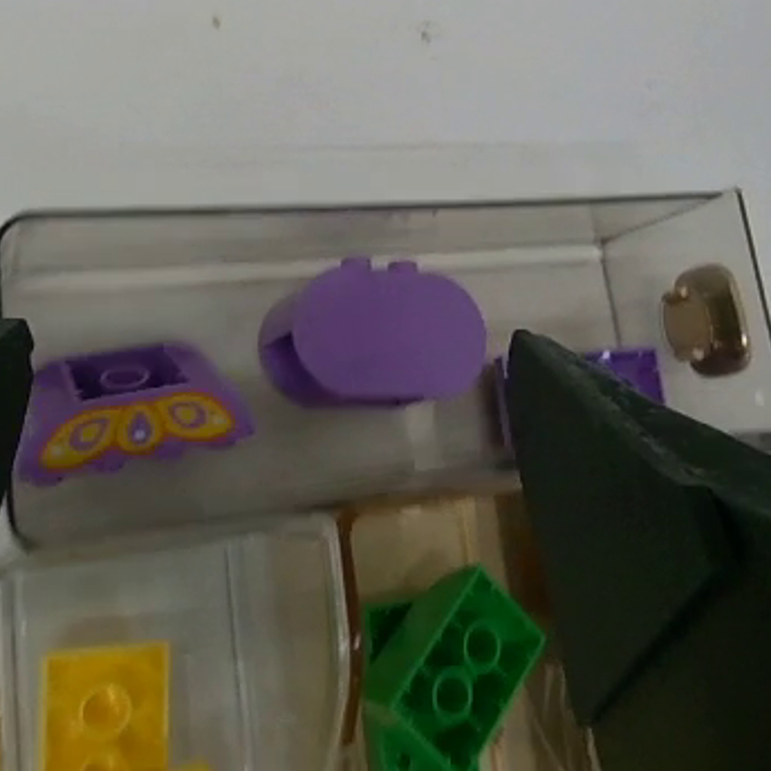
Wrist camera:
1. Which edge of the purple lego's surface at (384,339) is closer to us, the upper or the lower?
Lower.
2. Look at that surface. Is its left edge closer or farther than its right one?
Closer.
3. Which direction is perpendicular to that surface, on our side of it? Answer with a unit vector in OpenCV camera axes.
x=0.39, y=-0.16, z=-0.91
